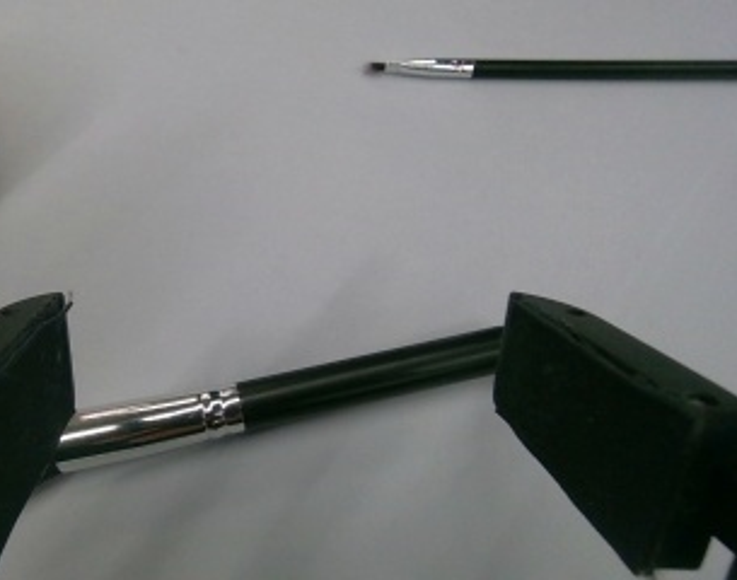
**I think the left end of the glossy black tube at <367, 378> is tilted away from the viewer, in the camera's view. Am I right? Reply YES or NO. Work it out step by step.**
Ends: left <241, 406>; right <507, 347>
Axis, right to left (right, down, forward): (-0.93, 0.20, -0.30)
Result: NO

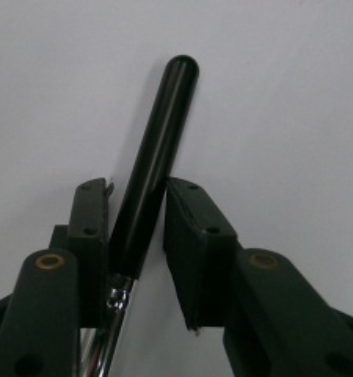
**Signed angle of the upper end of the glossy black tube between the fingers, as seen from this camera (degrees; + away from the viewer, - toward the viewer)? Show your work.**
Ends: upper <187, 56>; lower <119, 275>
Axis, lower to upper (right, down, forward): (0.28, -0.95, 0.15)
Result: 12

